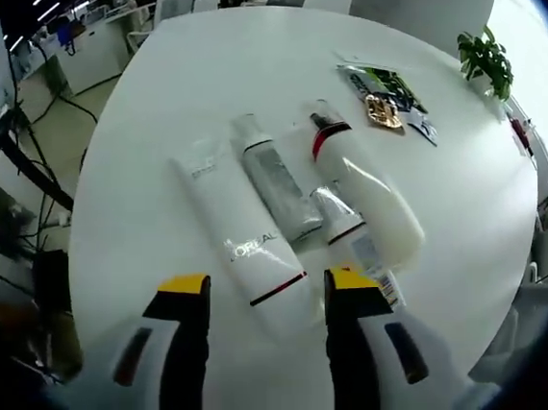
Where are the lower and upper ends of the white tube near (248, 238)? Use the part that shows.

(303, 329) and (201, 142)

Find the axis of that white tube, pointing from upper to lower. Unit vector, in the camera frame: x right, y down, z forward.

x=0.50, y=0.78, z=-0.39

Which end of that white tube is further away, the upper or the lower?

the upper end

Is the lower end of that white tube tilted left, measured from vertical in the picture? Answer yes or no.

no

